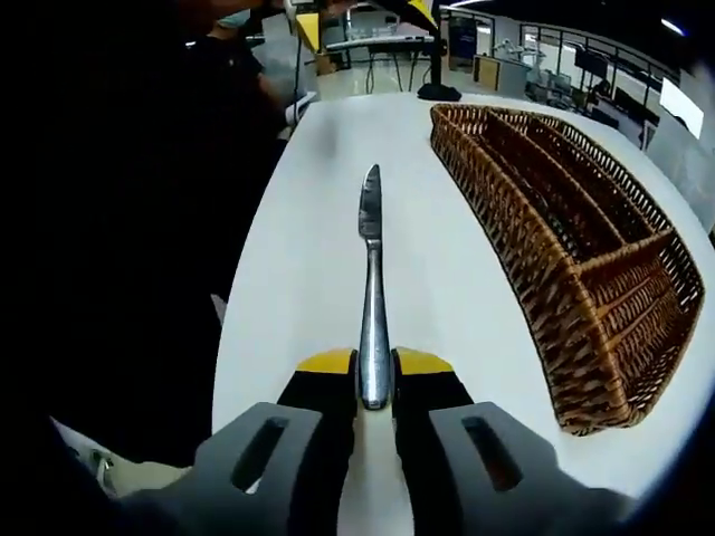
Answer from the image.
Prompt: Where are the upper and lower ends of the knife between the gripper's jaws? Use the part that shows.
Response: (370, 164) and (376, 409)

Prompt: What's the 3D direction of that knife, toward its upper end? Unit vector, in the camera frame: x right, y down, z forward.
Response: [0.02, -0.80, 0.60]

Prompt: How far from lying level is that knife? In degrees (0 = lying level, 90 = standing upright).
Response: 1 degree.

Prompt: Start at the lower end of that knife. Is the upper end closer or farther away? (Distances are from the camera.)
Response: Farther away.

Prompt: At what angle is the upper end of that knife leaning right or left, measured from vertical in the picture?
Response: 1 degree left.

